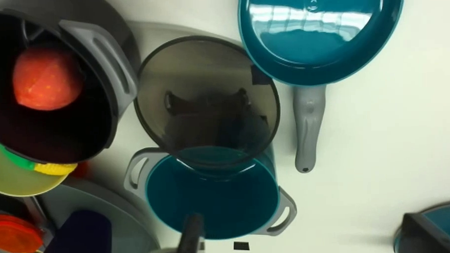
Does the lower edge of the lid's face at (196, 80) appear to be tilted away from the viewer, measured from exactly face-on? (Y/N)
Y
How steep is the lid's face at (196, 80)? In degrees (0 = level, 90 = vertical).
2°
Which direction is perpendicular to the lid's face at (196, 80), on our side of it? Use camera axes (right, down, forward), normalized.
(-0.04, 0.54, -0.84)
